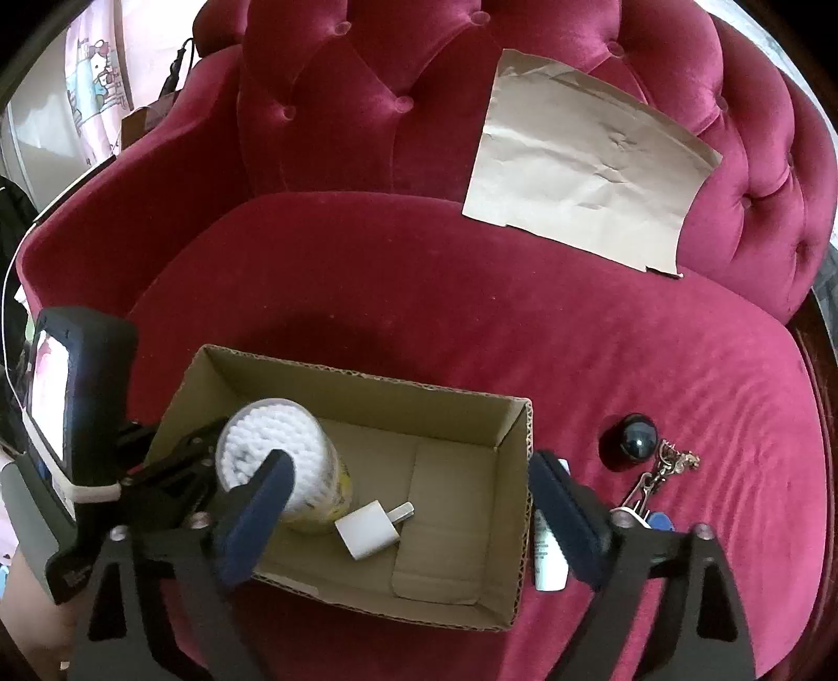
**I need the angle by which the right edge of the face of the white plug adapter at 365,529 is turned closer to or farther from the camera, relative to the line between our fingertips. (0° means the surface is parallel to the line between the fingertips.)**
Farther by 2 degrees.

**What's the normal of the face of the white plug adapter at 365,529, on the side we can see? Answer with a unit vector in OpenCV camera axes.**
[0.06, -0.63, -0.78]

